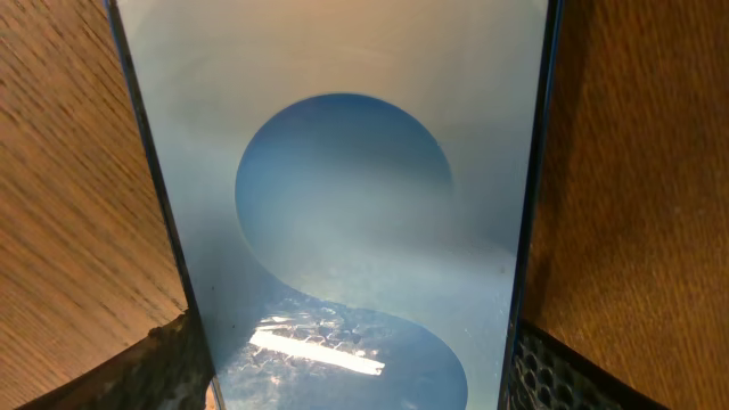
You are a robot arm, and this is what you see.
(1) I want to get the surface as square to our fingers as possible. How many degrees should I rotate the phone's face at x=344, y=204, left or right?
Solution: Turn it right by 1°.
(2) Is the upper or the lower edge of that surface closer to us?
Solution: Upper.
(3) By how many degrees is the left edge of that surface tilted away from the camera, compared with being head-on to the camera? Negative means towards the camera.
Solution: 5
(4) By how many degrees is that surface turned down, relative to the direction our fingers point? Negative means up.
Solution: -5
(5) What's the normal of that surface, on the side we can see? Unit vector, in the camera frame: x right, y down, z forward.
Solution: [-0.02, 0.35, -0.94]
